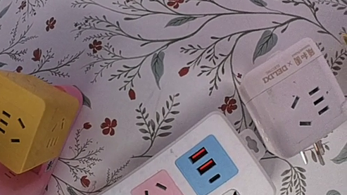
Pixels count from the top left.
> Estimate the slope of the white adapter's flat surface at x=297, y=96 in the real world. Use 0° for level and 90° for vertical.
3°
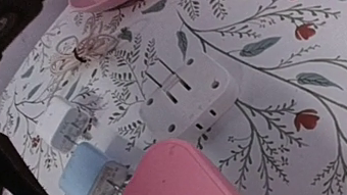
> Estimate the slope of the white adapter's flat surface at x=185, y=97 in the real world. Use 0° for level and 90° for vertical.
1°
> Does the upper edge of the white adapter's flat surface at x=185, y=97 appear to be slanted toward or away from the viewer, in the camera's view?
away
